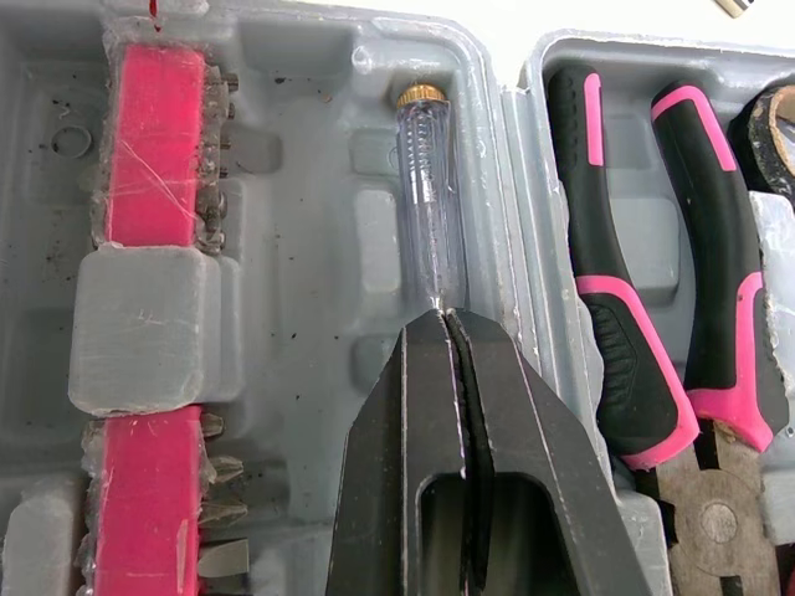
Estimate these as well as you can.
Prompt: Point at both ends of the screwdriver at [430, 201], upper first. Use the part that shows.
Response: [421, 84] and [438, 310]

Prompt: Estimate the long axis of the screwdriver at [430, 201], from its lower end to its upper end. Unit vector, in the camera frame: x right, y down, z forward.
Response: (-0.06, -0.98, 0.16)

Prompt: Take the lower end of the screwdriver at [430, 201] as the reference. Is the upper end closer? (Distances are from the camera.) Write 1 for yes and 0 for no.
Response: 0

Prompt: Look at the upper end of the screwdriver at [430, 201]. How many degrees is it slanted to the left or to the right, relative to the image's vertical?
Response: left by 4°

